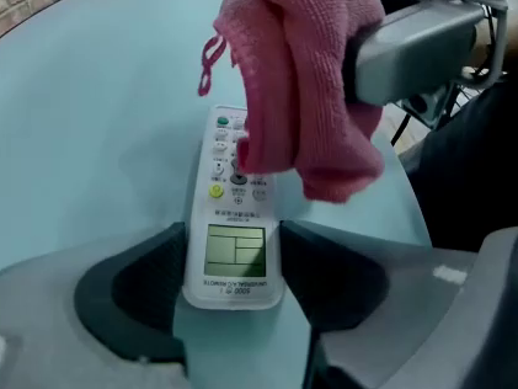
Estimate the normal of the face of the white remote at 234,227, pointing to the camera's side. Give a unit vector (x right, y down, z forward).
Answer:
x=0.19, y=-0.24, z=-0.95
